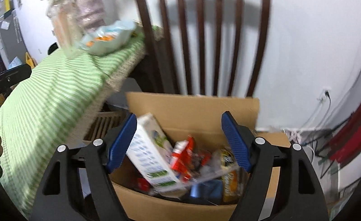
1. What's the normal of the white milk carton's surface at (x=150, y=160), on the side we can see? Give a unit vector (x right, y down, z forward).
x=-0.10, y=0.31, z=-0.95
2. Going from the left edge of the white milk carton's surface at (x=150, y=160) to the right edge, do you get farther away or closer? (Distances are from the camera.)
closer
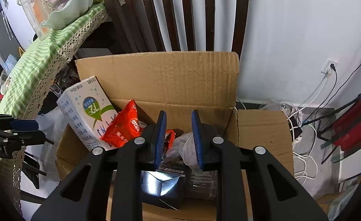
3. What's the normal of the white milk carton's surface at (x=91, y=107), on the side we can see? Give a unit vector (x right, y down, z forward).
x=0.83, y=-0.31, z=-0.46
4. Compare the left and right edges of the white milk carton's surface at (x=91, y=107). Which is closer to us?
left
